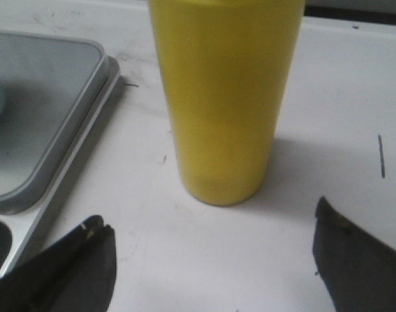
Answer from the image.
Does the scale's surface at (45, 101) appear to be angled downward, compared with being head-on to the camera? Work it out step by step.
Normal (right, down, forward): [-0.04, -0.56, -0.83]
Result: No
